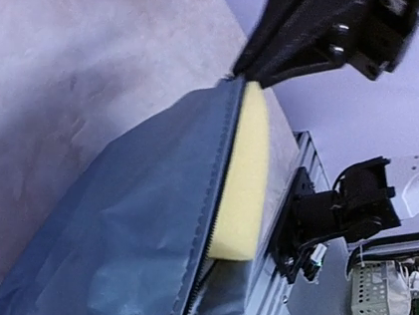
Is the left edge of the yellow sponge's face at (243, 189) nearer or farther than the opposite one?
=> Nearer
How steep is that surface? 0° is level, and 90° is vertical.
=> 5 degrees
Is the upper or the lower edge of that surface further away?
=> Upper
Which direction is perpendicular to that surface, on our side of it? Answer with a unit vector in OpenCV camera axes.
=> x=0.80, y=-0.19, z=-0.57
